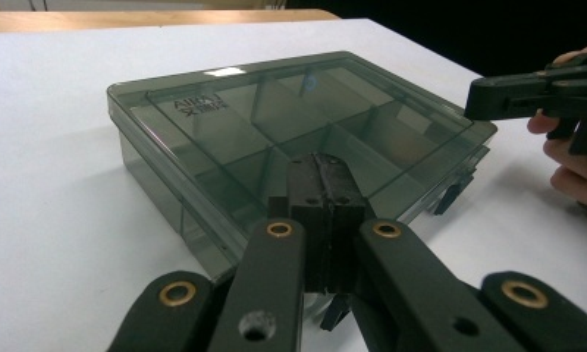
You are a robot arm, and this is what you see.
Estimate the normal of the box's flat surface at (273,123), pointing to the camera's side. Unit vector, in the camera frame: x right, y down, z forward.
[0.24, -0.75, -0.62]
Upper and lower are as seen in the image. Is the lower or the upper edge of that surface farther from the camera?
the upper edge
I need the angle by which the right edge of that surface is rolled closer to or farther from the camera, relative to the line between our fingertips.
farther from the camera by 12°
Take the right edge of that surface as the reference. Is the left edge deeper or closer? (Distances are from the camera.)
closer
